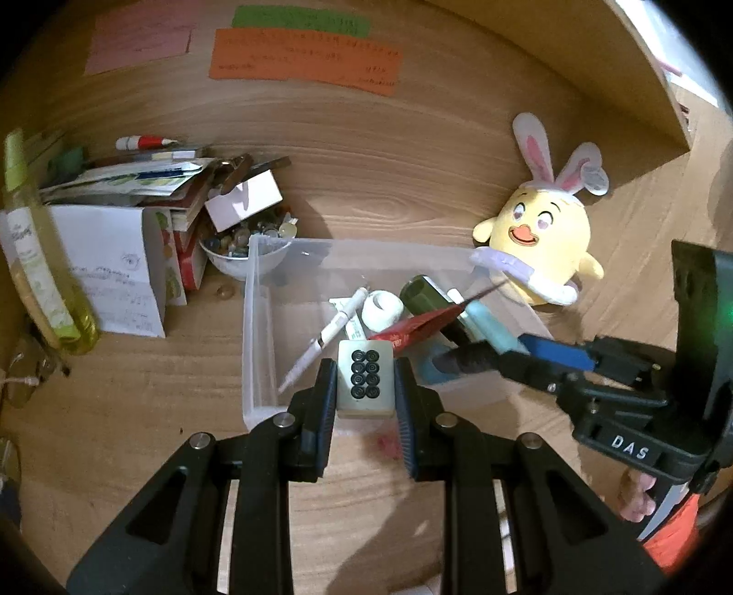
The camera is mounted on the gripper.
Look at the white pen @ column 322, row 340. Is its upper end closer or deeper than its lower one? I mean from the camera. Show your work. Ends: upper column 367, row 288; lower column 277, row 393
Axis, lower to upper (right, down, forward): (0.51, -0.60, 0.62)
Result: deeper
